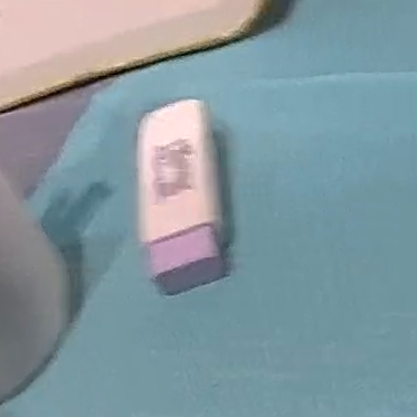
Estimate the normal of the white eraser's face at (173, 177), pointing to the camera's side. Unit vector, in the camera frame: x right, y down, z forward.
(-0.36, -0.65, -0.67)
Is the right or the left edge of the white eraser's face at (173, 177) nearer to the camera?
Right
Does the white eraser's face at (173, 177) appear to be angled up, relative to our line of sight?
Yes
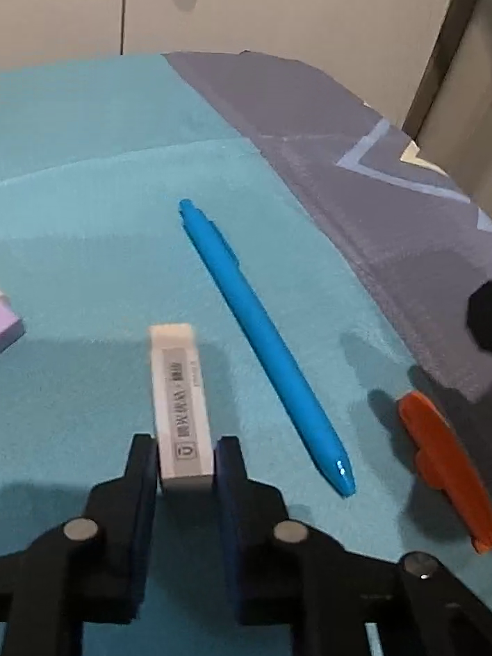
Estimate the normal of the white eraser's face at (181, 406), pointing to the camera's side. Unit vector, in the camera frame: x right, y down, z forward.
(0.12, -0.57, -0.81)
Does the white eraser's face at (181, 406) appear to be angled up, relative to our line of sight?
Yes
